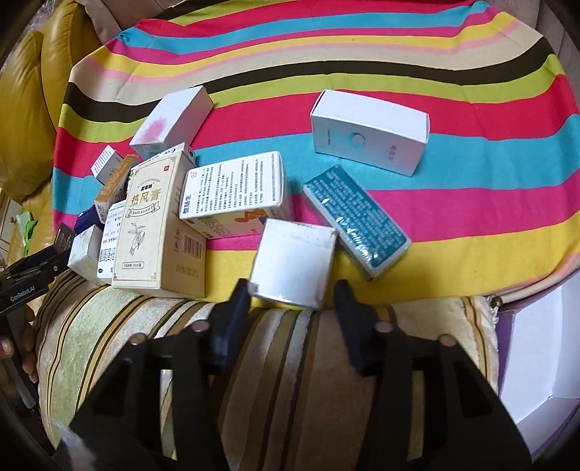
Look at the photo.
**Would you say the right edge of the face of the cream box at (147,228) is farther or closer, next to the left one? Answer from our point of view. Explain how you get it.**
Normal (right, down, forward): (-0.16, -0.33, -0.93)
Result: closer

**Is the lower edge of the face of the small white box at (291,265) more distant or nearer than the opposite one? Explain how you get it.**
Normal (right, down, forward): (-0.12, -0.38, -0.92)
Result: nearer

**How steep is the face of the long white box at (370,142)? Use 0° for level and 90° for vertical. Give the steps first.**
Normal (right, down, forward): (-0.37, 0.88, -0.29)
Up: (-0.17, -0.34, -0.93)
Result: 88 degrees

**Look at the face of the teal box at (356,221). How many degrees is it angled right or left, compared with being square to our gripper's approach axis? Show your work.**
Normal (right, down, forward): (-0.19, -0.28, -0.94)
Fingers: (0.01, -0.30, 0.95)
Result: left by 13 degrees

